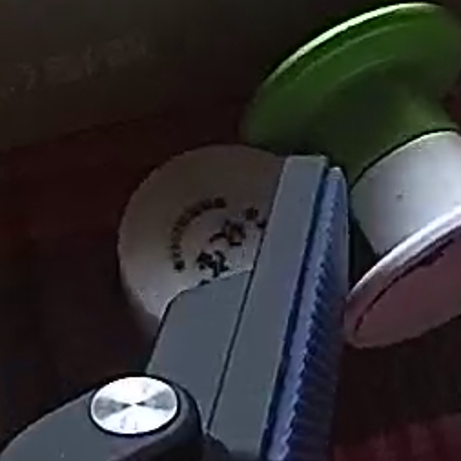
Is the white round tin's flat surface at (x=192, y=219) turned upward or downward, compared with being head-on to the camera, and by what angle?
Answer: up by 23 degrees
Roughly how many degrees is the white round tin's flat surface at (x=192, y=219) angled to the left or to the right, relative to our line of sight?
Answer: left by 2 degrees
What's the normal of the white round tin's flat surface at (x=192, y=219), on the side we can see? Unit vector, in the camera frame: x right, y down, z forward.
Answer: (0.00, -0.38, -0.92)
